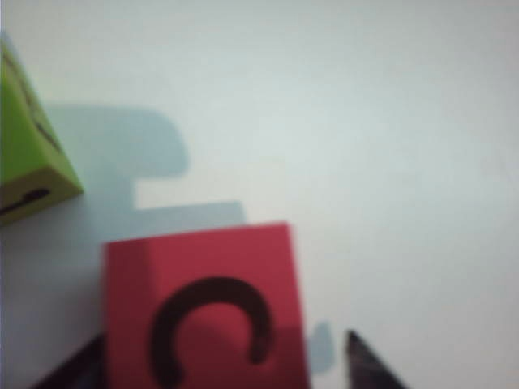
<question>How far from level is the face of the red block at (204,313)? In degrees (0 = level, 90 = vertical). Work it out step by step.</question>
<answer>Normal (right, down, forward): (0.12, -0.26, -0.96)
Up: (0.28, -0.12, -0.95)
Result: 12 degrees</answer>
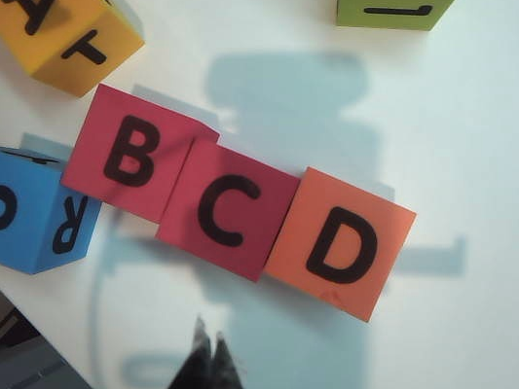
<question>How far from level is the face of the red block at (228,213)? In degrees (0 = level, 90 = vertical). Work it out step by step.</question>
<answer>Normal (right, down, forward): (-0.09, 0.03, -1.00)
Up: (-0.10, 0.02, -1.00)
Result: 1 degree</answer>
